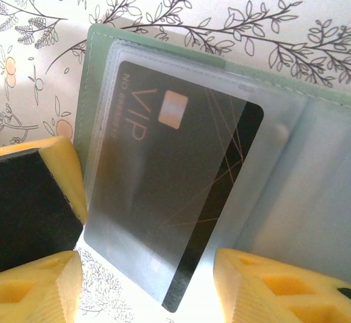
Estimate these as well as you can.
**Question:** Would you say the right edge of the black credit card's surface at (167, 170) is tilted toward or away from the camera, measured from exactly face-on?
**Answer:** toward

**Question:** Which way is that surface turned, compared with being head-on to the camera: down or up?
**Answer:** down

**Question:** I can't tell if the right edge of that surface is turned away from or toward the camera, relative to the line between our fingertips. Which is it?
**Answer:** toward

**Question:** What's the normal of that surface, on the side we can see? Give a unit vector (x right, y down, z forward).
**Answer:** [-0.48, 0.14, -0.87]

